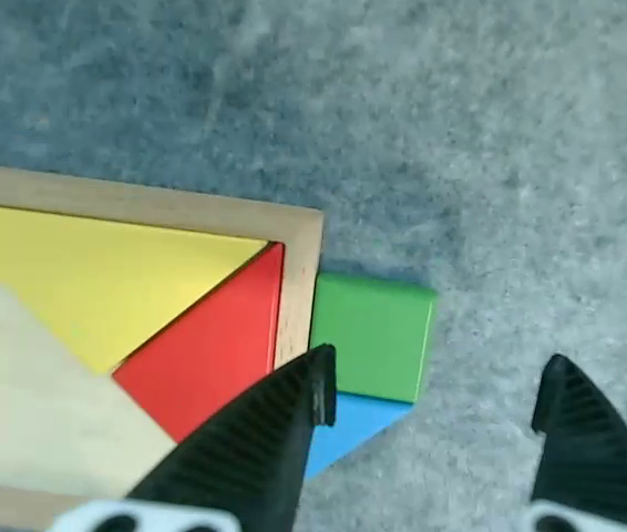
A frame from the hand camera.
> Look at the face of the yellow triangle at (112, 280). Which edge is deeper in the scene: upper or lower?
lower
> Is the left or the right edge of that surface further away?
left
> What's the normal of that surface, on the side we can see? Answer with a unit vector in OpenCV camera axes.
(-0.13, 0.24, -0.96)
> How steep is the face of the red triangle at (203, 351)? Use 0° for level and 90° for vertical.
1°
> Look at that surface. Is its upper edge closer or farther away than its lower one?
closer
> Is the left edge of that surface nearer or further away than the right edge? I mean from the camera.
further away
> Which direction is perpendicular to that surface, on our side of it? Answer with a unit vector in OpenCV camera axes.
(-0.12, 0.25, -0.96)
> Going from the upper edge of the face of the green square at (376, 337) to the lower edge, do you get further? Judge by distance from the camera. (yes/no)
yes
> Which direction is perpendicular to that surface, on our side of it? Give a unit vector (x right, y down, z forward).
(-0.14, 0.25, -0.96)
